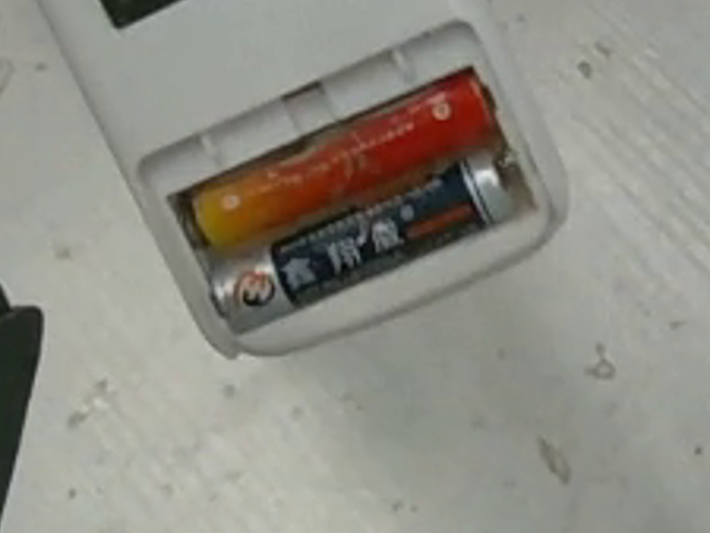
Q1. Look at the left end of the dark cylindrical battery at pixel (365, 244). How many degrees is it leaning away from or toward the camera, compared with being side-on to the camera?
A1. 11 degrees away

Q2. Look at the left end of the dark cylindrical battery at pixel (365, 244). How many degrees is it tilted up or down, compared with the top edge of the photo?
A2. 24 degrees down

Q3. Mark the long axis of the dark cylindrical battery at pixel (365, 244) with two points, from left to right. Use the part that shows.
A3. (218, 308) and (510, 181)

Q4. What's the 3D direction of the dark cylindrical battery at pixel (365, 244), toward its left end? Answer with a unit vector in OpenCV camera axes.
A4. [-0.90, 0.39, 0.19]

